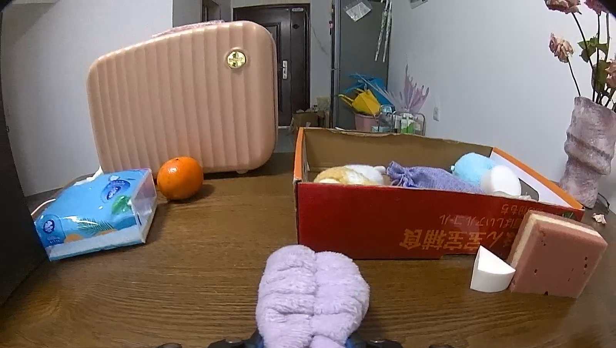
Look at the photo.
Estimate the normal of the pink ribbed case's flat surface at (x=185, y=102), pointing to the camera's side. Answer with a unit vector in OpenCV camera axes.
(0.06, 0.34, -0.94)

